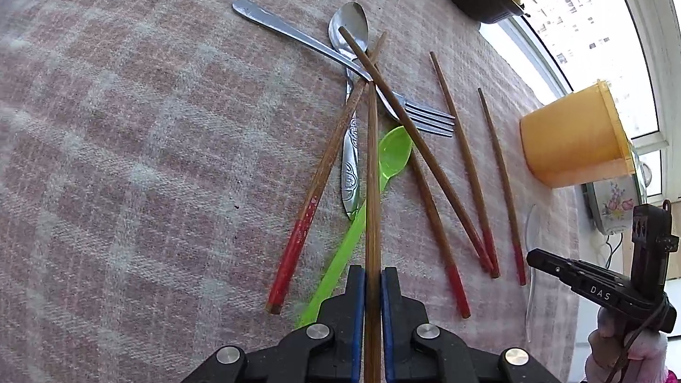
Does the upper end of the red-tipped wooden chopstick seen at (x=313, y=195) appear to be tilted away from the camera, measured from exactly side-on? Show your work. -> Ends: upper (x=362, y=79); lower (x=271, y=313)
Axis, lower to upper (right, down, forward): [0.30, -0.86, 0.42]
Result: Yes.
